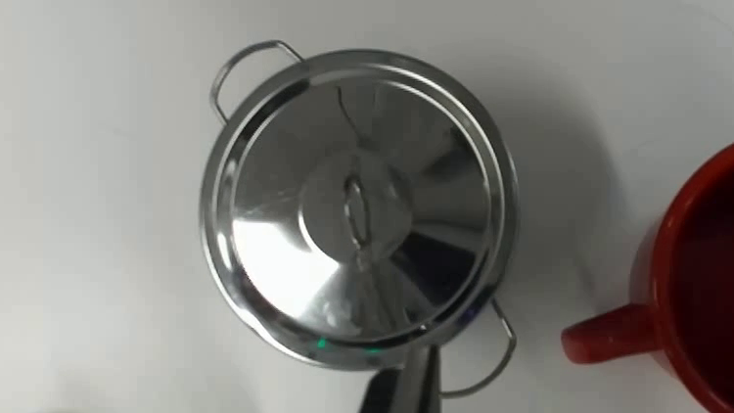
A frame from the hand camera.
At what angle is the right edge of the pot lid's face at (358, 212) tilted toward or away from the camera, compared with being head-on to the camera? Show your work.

Normal (right, down, forward): x=-0.25, y=-0.11, z=-0.96
Result: Toward the camera by 15 degrees

